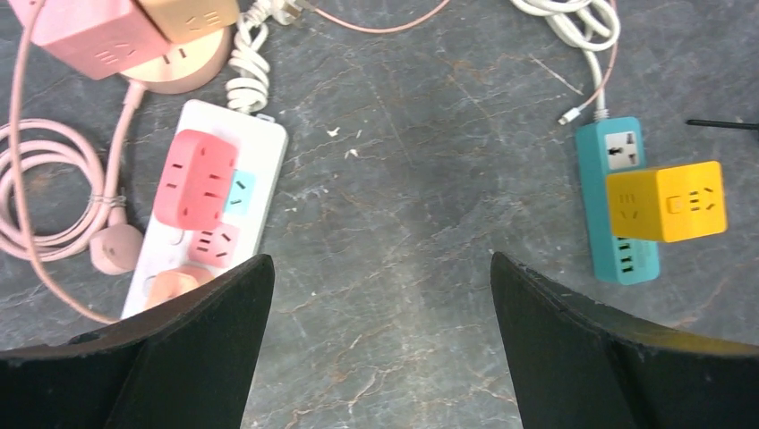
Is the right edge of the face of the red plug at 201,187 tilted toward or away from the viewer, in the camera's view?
Away
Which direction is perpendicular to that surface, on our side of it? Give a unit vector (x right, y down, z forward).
(0.96, 0.25, -0.12)
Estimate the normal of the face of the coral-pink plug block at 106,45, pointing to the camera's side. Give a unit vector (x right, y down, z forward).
(0.45, 0.89, 0.06)
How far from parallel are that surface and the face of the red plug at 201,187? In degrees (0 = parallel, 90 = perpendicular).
50 deg
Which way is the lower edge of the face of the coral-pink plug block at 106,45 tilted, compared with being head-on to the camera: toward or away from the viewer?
Away
